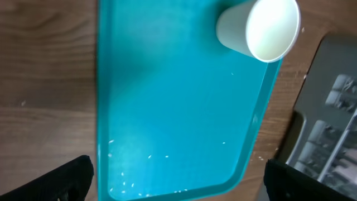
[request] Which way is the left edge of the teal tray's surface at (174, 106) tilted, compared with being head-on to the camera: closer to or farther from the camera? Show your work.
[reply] Normal (right, down, forward): x=0.34, y=0.36, z=-0.87
Result: Closer to the camera
